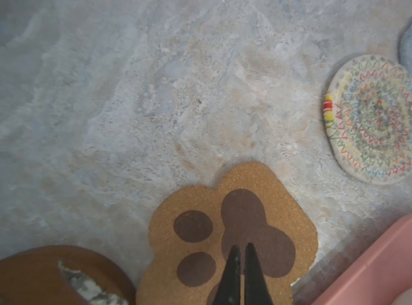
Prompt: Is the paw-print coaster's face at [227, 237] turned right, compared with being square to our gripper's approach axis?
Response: yep

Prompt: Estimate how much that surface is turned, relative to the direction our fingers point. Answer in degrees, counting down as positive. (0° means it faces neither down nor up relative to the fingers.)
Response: -33

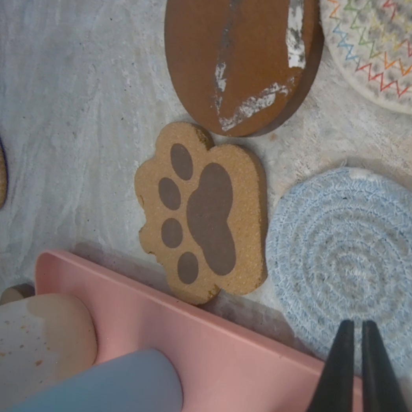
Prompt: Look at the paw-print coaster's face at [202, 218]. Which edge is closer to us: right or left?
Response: right

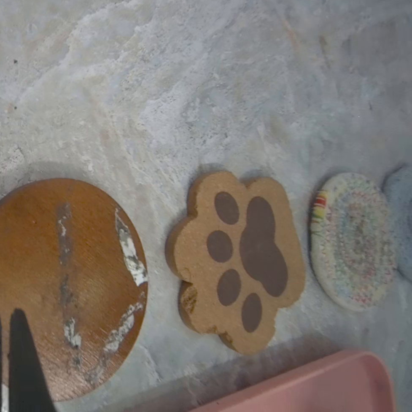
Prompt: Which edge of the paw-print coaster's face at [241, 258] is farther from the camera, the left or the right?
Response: right

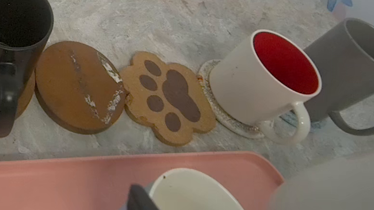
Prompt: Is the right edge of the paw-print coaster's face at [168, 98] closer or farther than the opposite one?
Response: farther

